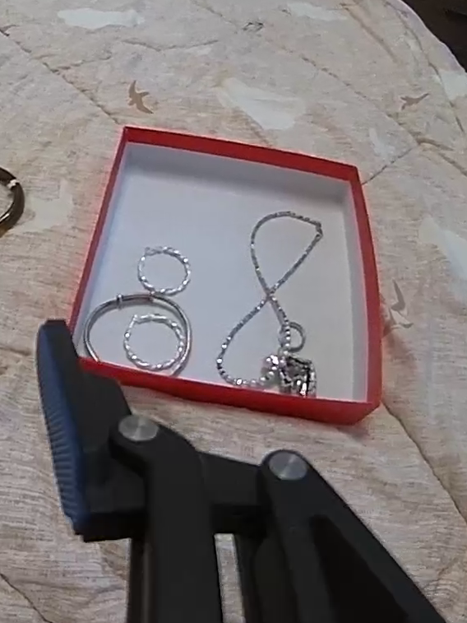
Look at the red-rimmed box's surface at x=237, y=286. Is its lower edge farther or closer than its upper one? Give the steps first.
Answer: Normal (right, down, forward): (0.24, -0.50, -0.83)
Result: closer
